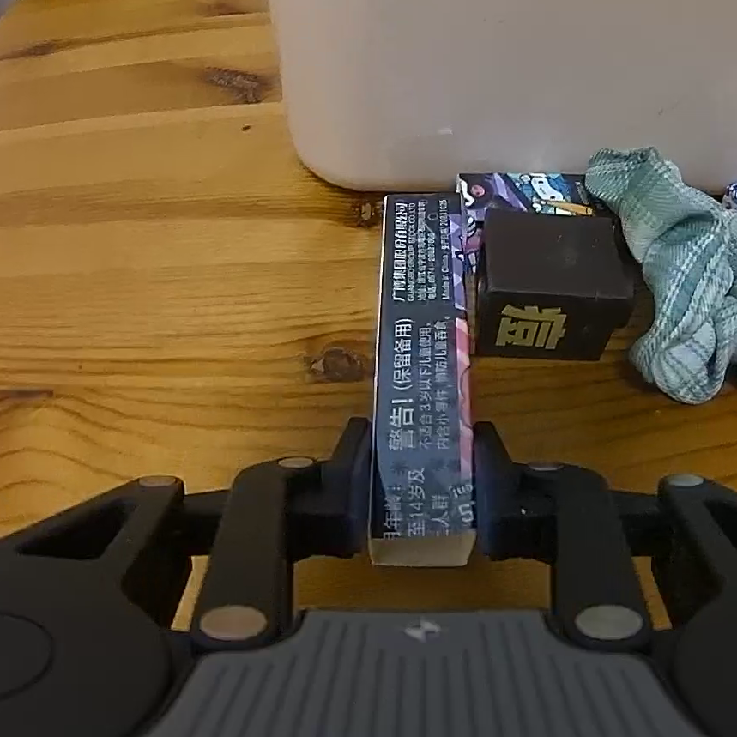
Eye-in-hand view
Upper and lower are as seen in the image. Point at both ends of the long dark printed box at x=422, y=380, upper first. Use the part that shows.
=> x=422, y=192 and x=422, y=566
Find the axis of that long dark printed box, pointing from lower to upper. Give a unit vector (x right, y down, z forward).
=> (0.06, -0.75, 0.66)
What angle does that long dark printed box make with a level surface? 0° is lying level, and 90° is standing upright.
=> 9 deg
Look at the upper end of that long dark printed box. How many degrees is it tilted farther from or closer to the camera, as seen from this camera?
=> 45 deg farther from the camera
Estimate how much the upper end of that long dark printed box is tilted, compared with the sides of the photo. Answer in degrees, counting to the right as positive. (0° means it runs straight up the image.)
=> 0
